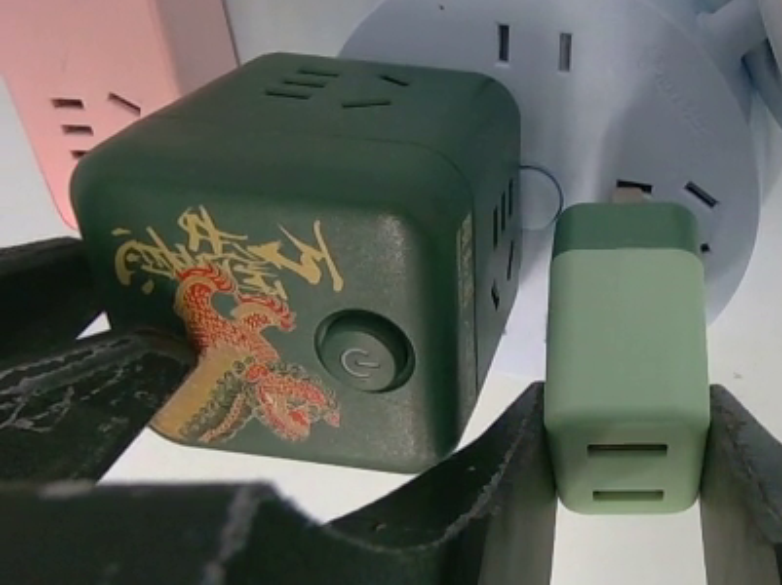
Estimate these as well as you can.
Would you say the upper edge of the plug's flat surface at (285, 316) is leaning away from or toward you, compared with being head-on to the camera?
toward
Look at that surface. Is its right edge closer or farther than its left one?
closer
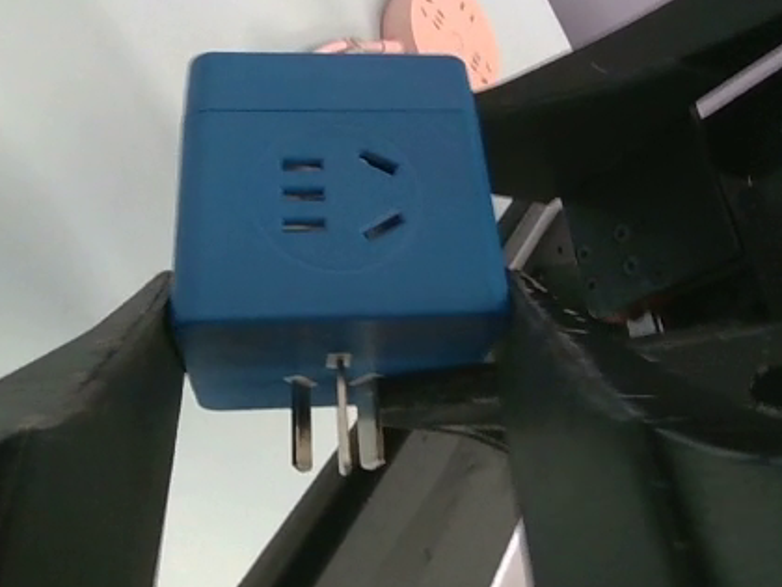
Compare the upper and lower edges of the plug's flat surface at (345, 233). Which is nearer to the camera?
lower
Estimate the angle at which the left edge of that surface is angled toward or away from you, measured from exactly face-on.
toward by 4°
